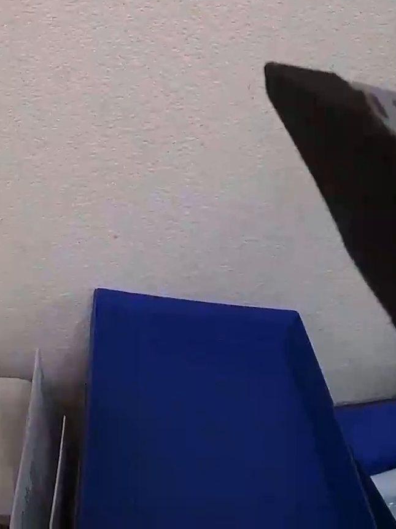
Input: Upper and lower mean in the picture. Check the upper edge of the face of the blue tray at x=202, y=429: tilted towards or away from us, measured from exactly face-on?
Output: away from us
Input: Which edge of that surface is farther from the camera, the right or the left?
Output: the right edge
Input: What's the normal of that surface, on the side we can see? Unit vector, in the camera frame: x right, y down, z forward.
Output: x=0.21, y=-0.77, z=-0.60
